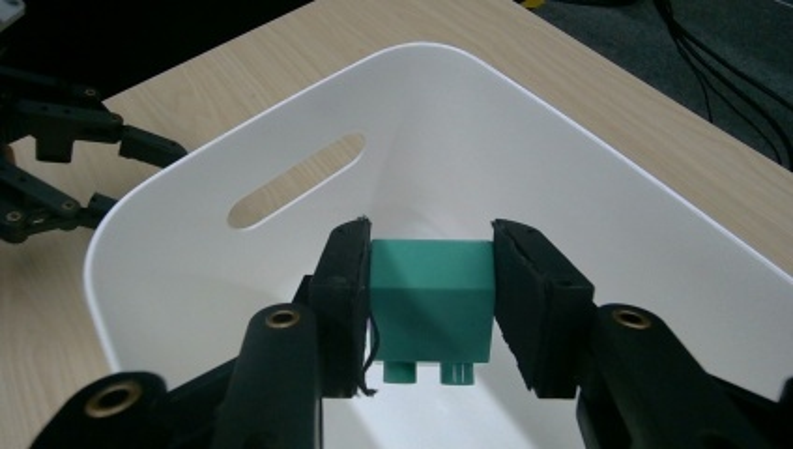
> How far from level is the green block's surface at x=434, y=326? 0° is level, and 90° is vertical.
44°
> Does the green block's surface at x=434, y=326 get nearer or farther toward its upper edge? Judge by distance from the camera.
Nearer
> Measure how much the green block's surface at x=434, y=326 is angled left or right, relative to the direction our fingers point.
Left by 3°
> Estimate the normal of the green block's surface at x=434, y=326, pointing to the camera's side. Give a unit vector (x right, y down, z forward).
x=-0.04, y=0.26, z=-0.96
